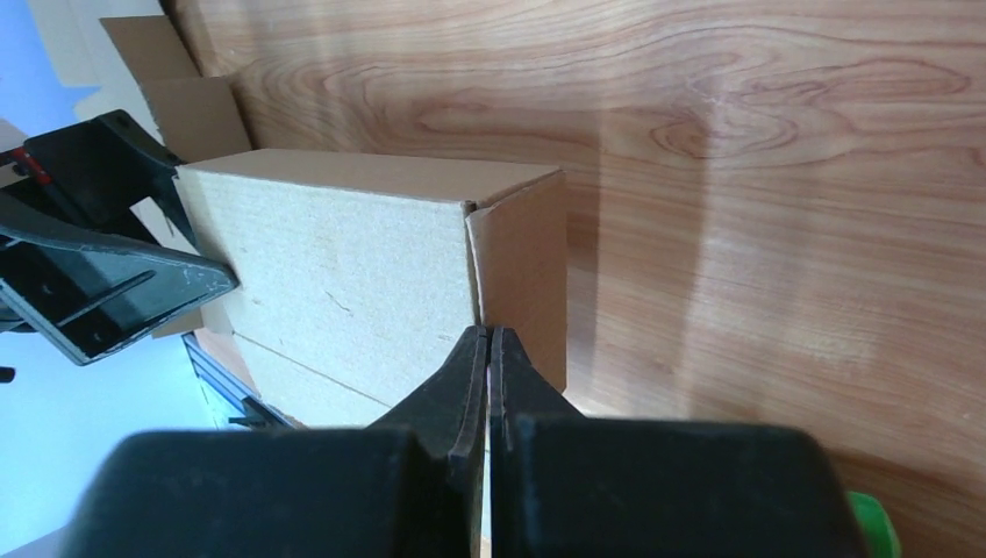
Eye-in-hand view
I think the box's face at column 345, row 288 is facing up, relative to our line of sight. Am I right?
no

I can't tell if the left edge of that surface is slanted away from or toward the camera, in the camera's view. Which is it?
away from the camera

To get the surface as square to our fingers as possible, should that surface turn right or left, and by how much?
turn it 38° right

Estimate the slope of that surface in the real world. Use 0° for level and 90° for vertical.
4°

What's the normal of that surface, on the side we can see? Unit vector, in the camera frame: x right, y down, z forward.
[-0.58, 0.38, -0.72]

